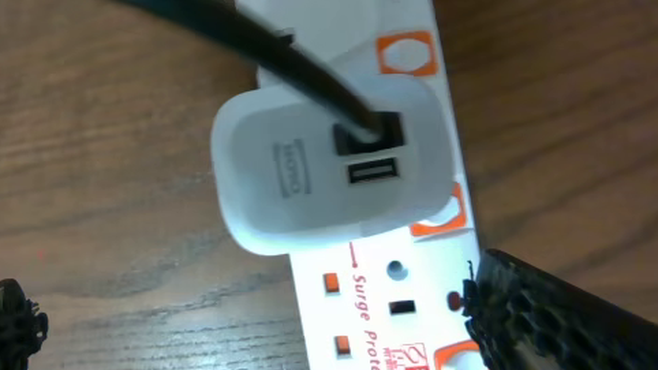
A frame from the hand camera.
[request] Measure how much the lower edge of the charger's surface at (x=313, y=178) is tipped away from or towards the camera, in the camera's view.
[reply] 3° away from the camera
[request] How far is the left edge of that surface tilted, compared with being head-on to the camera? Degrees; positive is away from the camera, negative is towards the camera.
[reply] 0
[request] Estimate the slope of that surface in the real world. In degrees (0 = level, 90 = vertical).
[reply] 1°
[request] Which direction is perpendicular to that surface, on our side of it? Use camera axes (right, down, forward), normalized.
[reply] x=0.03, y=0.07, z=-1.00
